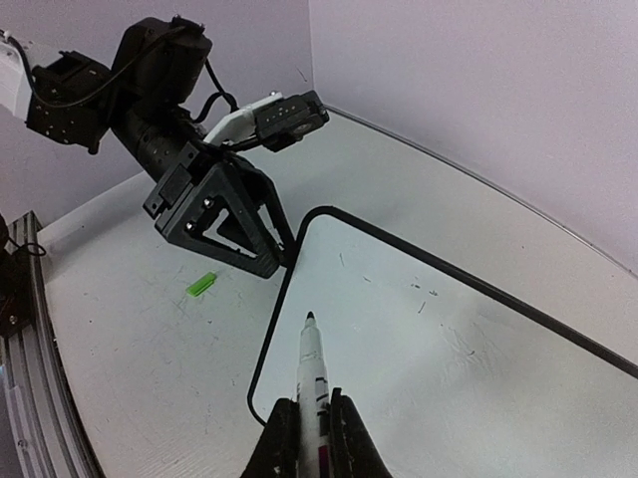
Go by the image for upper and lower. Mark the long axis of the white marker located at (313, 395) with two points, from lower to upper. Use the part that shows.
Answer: (315, 477) and (311, 313)
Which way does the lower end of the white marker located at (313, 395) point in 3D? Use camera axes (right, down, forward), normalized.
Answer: (0.03, 0.33, -0.94)
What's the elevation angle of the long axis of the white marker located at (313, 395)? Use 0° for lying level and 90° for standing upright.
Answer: 26°
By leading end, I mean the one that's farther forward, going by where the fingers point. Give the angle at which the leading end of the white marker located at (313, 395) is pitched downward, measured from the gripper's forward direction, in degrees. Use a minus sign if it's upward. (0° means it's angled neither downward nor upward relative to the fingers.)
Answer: 7
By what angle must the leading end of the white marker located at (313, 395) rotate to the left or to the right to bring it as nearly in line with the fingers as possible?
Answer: turn it right by 1°
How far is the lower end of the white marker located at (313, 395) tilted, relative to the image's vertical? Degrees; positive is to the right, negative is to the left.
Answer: 1
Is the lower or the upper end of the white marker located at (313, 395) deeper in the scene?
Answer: upper
